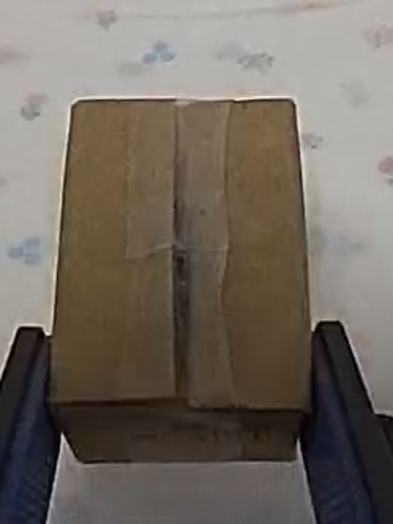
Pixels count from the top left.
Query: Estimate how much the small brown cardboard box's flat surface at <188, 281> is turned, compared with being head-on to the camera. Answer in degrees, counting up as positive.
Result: 24
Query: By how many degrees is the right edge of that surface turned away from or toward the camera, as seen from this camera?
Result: 0 degrees
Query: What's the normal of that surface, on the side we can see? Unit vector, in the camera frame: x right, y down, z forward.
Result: (0.00, -0.42, -0.91)
